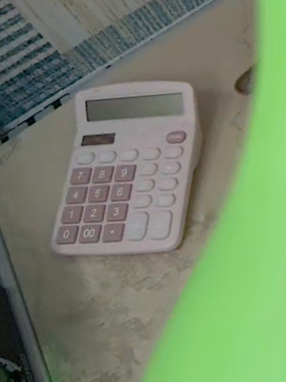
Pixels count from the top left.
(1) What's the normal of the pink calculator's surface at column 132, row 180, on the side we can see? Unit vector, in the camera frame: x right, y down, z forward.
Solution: [-0.54, -0.31, -0.78]
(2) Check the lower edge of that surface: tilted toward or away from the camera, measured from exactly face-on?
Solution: Toward the camera
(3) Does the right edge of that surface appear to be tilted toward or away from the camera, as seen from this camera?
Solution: Toward the camera
